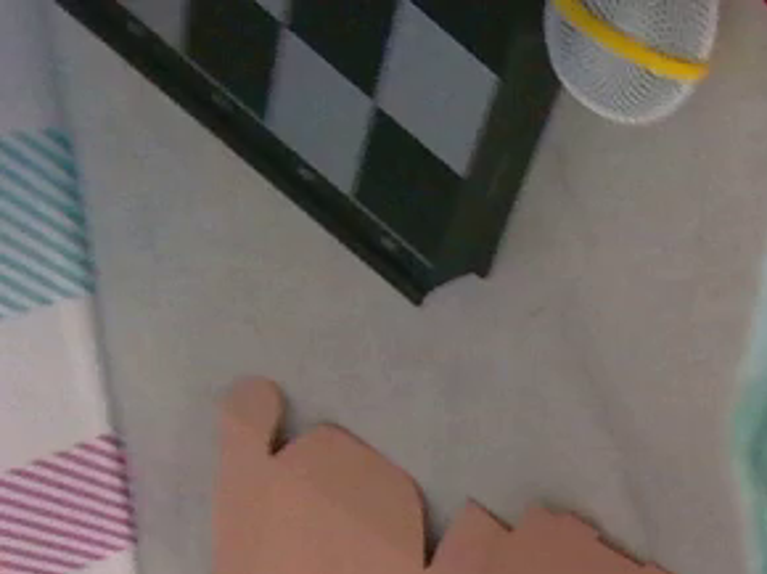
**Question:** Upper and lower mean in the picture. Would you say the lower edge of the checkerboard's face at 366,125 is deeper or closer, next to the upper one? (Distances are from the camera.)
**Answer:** Deeper.

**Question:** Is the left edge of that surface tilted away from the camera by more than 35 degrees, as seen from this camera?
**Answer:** Yes.

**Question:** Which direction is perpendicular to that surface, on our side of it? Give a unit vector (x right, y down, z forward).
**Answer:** [-0.67, 0.31, -0.67]

